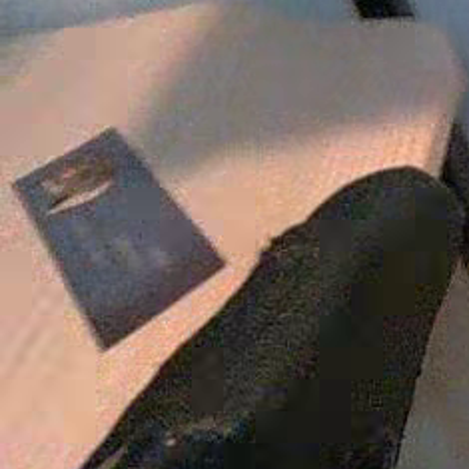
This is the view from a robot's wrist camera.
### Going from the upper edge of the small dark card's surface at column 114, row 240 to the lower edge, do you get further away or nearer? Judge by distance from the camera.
nearer

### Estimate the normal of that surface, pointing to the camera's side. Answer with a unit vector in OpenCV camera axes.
x=-0.42, y=-0.69, z=-0.59

